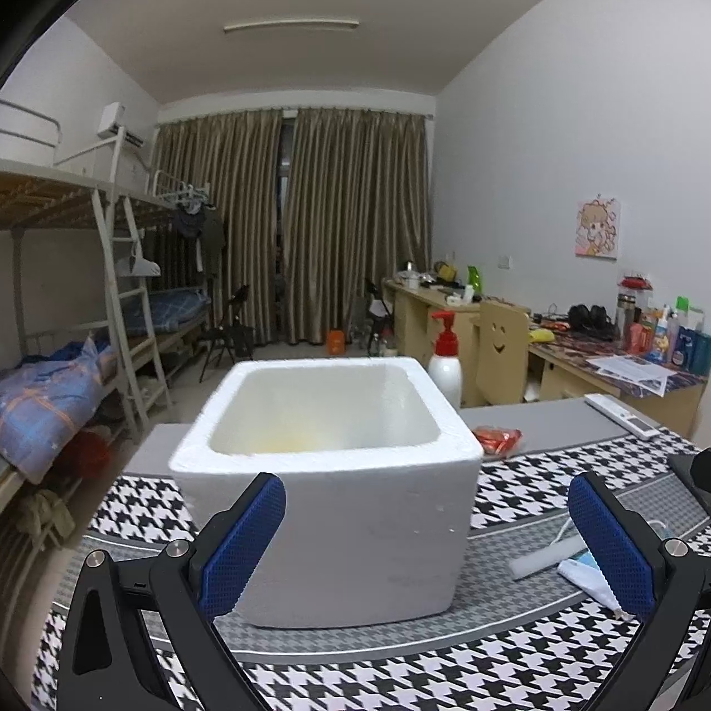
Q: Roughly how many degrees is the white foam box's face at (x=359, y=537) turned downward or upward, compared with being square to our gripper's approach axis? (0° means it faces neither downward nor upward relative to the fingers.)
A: 6 degrees down.
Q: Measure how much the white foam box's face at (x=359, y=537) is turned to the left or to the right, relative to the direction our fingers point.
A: 14 degrees right.
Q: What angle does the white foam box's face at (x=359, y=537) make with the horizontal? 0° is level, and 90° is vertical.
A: 90 degrees.
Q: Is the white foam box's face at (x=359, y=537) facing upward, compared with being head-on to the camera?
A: No.
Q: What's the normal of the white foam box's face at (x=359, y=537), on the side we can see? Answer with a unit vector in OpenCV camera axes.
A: x=0.06, y=0.29, z=-0.95
